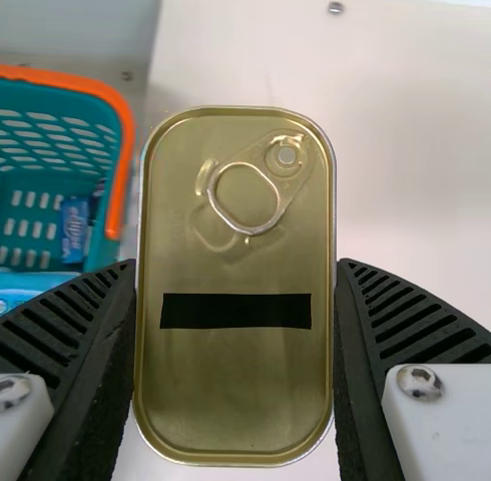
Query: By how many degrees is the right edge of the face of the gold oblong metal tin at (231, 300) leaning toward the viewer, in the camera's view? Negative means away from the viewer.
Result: 5
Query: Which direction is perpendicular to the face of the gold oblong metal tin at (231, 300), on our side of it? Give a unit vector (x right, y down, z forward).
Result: x=-0.06, y=-0.09, z=-0.99
